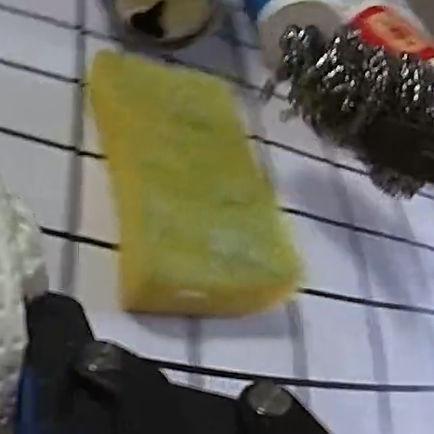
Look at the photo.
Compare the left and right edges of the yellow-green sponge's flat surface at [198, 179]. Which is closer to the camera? the left edge
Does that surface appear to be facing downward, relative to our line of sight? no
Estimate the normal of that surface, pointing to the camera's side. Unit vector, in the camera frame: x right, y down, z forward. [0.50, -0.55, -0.67]
